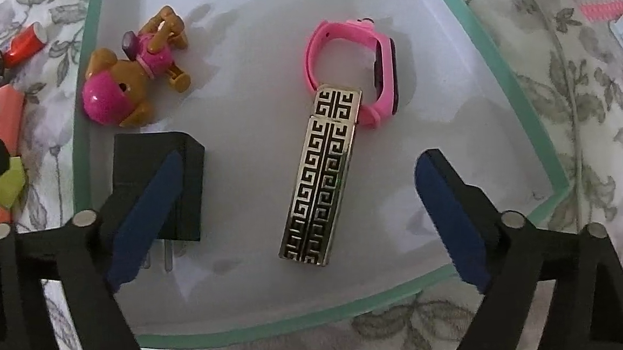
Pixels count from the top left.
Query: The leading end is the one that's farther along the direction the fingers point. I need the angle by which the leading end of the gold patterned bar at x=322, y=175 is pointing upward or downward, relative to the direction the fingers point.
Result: 57 deg up
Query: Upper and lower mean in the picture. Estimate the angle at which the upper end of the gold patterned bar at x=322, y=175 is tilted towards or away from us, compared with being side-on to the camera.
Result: 1 deg towards
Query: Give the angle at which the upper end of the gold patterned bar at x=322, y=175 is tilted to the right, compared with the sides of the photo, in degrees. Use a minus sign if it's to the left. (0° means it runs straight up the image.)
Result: 13
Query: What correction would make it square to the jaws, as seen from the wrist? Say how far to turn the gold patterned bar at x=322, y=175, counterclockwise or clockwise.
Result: turn it 16 deg CCW
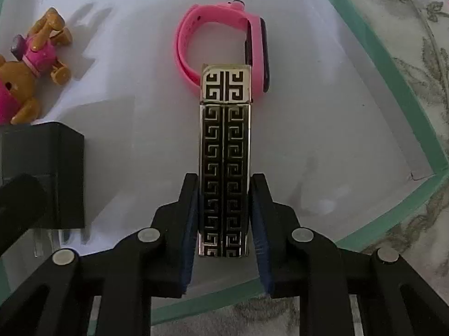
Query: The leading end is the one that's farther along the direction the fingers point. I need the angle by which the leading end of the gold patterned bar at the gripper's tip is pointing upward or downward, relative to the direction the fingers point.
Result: 71 deg up
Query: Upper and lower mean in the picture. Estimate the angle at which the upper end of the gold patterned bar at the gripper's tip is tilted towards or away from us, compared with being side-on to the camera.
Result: 8 deg towards
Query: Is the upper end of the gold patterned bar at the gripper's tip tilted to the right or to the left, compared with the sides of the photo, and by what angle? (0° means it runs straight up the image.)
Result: 2 deg right
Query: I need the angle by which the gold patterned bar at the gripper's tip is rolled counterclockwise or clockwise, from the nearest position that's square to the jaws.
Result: 2 deg CW
